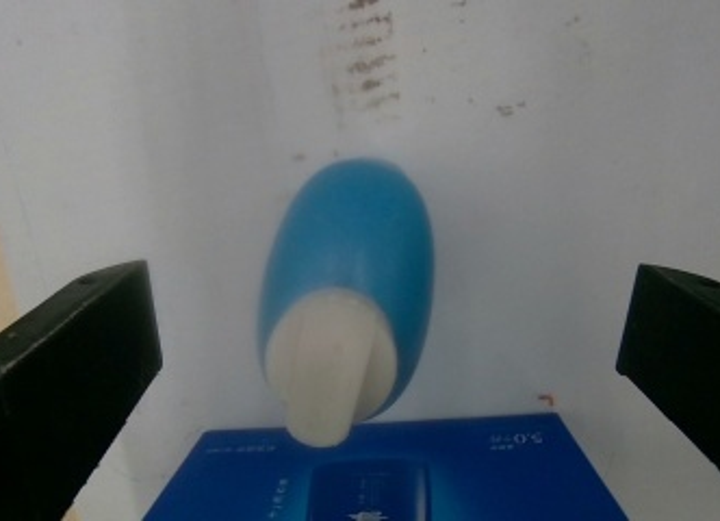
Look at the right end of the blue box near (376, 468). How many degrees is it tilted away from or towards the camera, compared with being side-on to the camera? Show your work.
Ends: right (613, 462); left (152, 471)
Axis, left to right (right, down, forward): [0.99, -0.08, -0.09]
Result: Towards by 6°.
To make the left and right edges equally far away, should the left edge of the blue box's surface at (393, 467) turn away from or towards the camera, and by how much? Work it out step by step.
Normal (right, down, forward): [-0.10, -0.97, -0.23]
Result: Turn it towards the camera by 6°.
